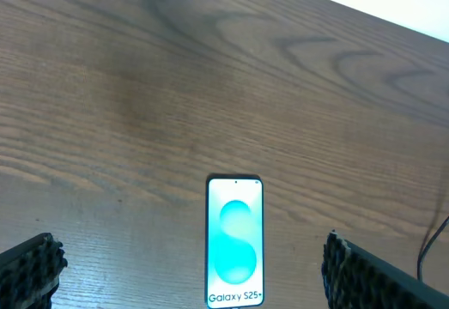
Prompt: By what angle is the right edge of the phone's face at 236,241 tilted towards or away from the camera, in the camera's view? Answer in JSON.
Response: {"direction": "away", "degrees": 21}

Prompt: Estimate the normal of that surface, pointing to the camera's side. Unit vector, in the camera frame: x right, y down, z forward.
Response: x=0.31, y=-0.12, z=-0.94

